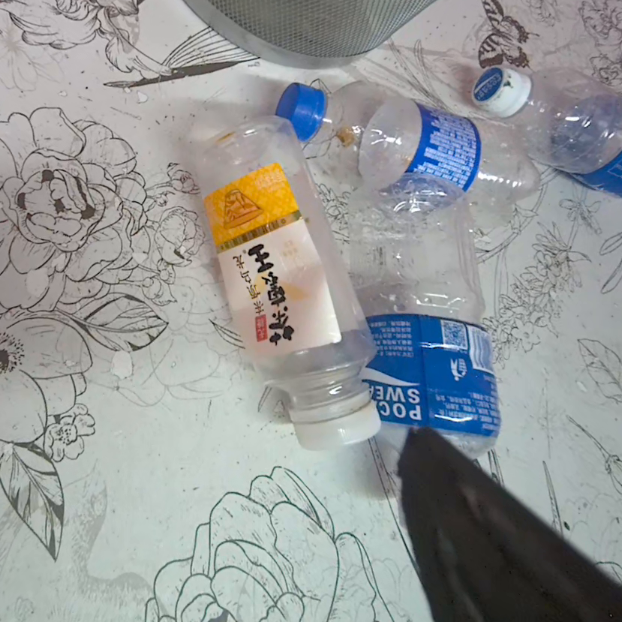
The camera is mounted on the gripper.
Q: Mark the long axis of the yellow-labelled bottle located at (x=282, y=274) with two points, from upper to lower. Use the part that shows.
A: (x=234, y=126) and (x=338, y=446)
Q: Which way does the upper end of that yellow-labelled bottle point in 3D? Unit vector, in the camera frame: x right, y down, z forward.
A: [-0.30, -0.95, -0.07]
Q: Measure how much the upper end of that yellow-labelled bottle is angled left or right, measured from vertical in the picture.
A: 18° left
